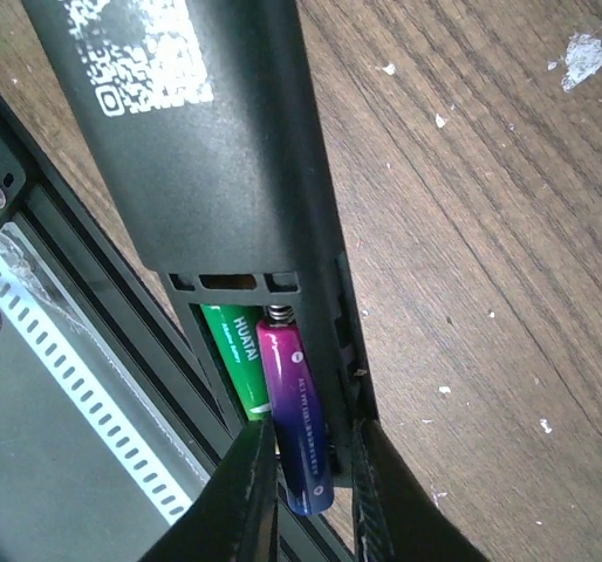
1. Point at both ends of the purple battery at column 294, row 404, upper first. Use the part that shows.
column 273, row 305 and column 317, row 514
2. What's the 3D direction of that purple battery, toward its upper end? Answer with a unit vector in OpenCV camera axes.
x=-0.16, y=-0.91, z=-0.39
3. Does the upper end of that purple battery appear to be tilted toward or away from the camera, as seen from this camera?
Toward.
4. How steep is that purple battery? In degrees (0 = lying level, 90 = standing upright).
8°.
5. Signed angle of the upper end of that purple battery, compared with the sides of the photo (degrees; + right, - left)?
-12
